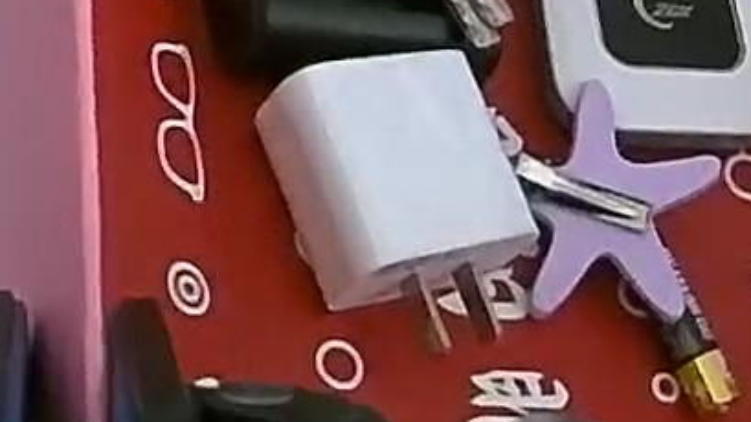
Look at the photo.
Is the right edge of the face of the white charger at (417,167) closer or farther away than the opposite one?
farther away
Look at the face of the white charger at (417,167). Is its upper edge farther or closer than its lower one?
farther
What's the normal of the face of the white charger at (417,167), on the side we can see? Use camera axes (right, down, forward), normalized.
(0.44, -0.41, -0.80)
